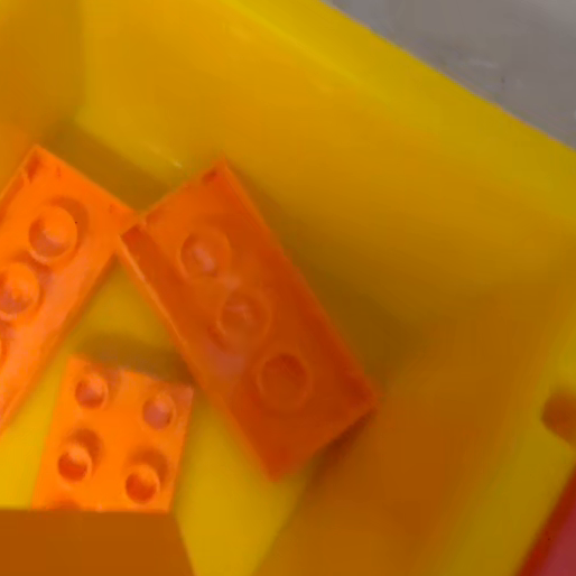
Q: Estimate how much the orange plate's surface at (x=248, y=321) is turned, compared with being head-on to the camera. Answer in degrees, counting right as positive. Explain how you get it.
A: Normal (right, down, forward): [0.33, -0.13, -0.93]
Result: 17
